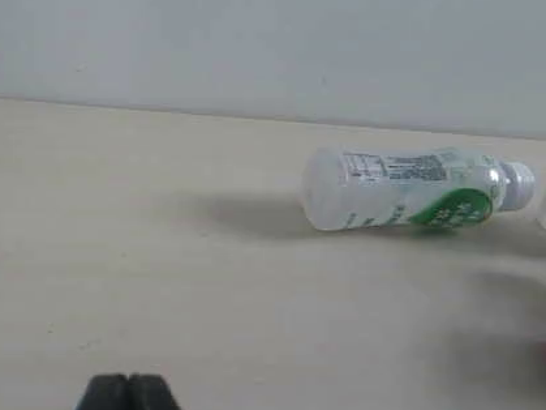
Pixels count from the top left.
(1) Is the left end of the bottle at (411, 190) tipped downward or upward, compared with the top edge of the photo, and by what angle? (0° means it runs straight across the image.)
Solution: down by 2°
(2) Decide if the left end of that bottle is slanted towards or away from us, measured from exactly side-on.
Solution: towards
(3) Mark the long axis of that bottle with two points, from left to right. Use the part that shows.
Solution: (303, 193) and (534, 186)
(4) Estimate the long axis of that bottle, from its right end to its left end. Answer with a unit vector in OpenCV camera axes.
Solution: (-0.92, 0.02, -0.39)
